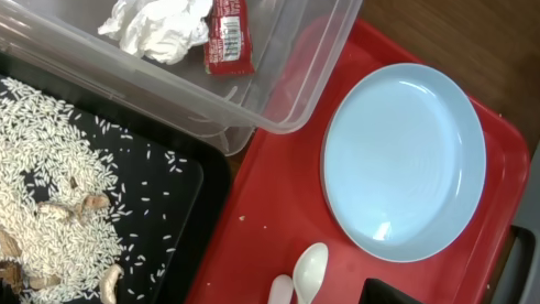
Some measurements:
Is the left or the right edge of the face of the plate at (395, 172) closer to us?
left
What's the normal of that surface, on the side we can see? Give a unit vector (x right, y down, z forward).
(0.45, -0.01, -0.89)
